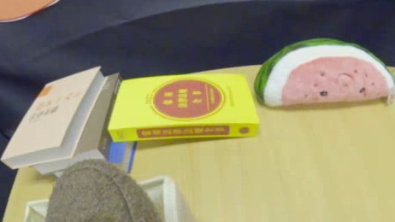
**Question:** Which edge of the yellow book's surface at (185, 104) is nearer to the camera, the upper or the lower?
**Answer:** the lower edge

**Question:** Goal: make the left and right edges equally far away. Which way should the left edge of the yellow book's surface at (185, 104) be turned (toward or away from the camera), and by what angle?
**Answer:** turn it toward the camera by 5 degrees

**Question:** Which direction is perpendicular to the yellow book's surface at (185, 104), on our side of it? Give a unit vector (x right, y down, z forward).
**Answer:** [-0.03, -0.75, -0.67]

